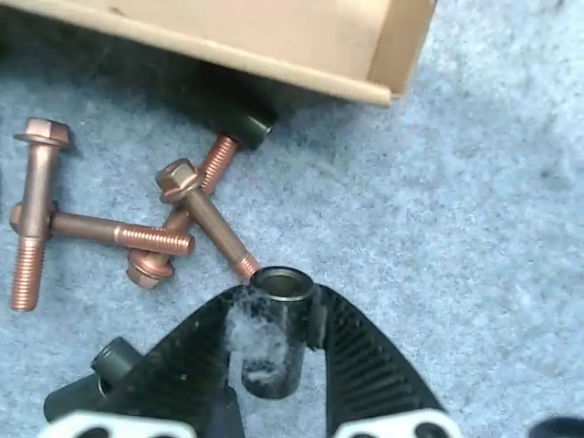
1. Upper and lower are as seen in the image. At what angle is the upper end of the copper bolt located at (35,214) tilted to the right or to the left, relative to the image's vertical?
7° right
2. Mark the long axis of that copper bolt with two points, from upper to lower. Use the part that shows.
(47,120) and (23,310)
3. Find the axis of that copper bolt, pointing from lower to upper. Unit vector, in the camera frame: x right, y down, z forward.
[0.16, -0.98, -0.06]
